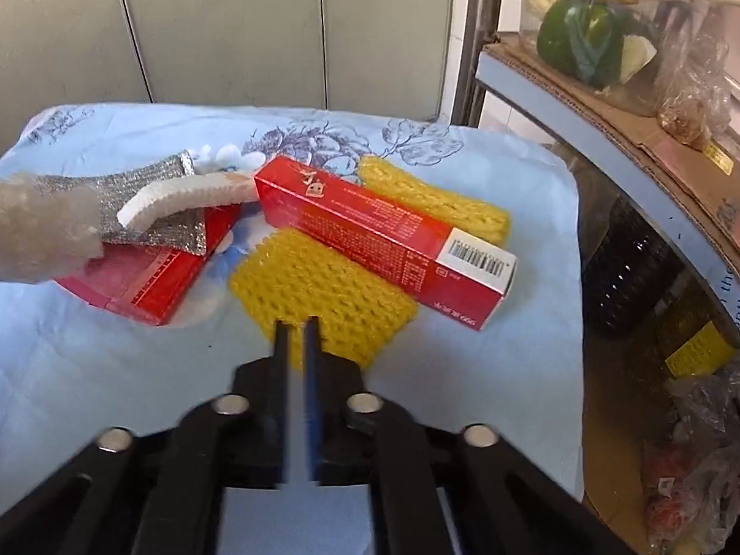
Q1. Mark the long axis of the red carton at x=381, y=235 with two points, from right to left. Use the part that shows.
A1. x=504, y=298 and x=255, y=175

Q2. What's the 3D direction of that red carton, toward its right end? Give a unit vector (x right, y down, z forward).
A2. x=0.86, y=0.46, z=-0.21

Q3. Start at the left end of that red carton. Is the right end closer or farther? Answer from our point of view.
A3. Closer.

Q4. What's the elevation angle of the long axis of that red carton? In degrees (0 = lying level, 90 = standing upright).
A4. 1°.

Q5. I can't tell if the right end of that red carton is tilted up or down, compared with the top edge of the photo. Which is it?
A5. Down.

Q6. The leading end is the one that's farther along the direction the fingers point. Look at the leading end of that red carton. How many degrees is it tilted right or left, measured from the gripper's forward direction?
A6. Left by 57°.

